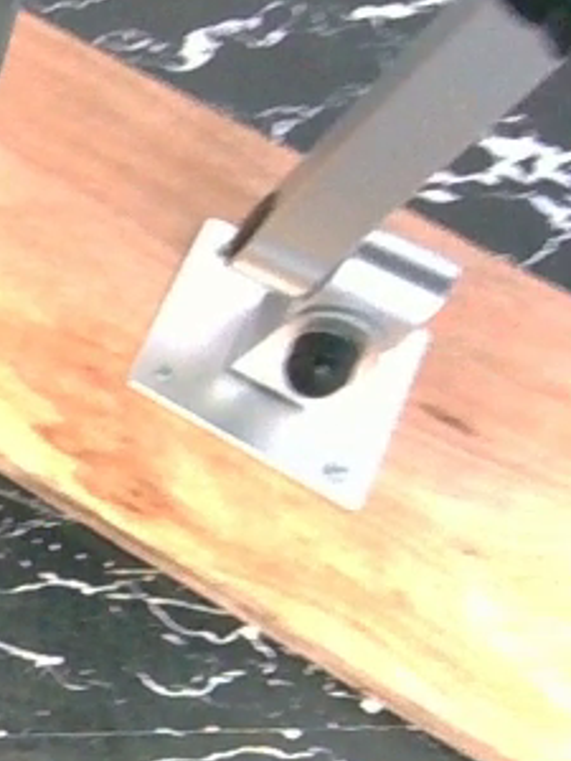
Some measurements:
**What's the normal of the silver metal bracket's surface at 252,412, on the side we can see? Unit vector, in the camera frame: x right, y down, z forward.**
x=0.55, y=-0.45, z=-0.70

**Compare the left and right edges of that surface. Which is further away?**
Right.

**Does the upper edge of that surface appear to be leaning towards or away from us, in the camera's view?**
Away.

